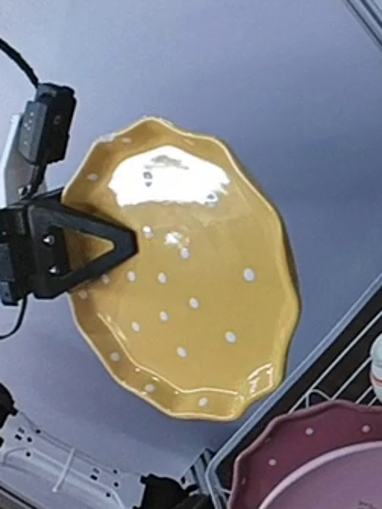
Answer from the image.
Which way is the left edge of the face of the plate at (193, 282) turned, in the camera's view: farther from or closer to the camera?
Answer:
farther
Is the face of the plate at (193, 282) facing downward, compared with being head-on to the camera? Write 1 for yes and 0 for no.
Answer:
1
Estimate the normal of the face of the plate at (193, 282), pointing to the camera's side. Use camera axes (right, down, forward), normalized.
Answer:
x=-0.56, y=0.25, z=-0.79
